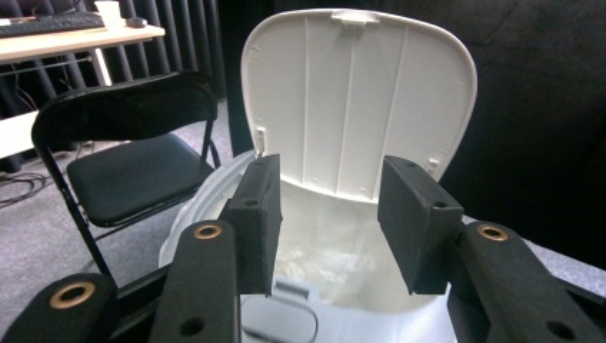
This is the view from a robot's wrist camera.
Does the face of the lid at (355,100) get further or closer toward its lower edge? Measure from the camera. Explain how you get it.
Normal (right, down, forward): x=-0.31, y=0.57, z=-0.76
Result: further
